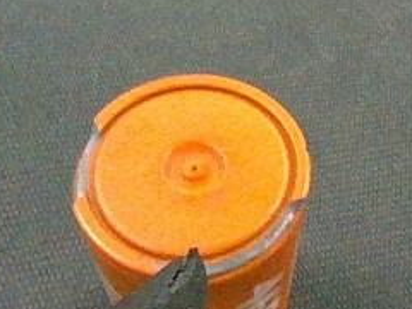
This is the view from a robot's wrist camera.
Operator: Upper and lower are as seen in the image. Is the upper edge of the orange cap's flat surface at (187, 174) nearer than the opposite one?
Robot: No.
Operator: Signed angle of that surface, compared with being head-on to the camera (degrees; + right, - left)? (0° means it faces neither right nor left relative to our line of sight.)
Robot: -6
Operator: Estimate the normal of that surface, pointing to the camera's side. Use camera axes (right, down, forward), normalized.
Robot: x=-0.06, y=-0.56, z=-0.83
